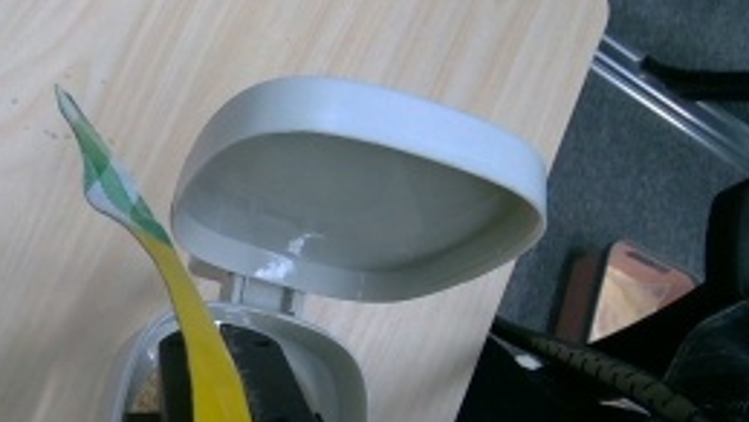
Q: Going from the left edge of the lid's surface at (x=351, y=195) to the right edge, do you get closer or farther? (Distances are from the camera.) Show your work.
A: Normal (right, down, forward): (-0.09, 0.89, -0.44)
Result: Closer.
